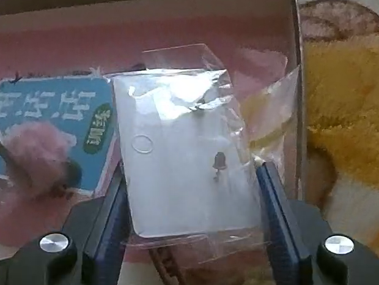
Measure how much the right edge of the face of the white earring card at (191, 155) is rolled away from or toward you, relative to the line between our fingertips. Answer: 6 degrees away
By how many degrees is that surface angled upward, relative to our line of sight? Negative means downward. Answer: 28
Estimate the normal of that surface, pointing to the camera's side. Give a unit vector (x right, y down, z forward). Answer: (0.11, -0.50, -0.86)
